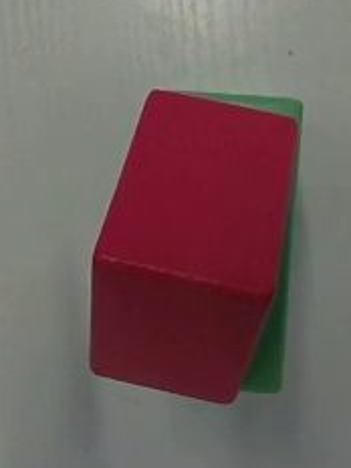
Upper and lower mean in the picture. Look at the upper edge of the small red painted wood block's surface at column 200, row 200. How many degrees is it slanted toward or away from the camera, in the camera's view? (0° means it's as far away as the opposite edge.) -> 35 degrees away
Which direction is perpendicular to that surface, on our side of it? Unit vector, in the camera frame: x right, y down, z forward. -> x=0.08, y=-0.54, z=-0.84
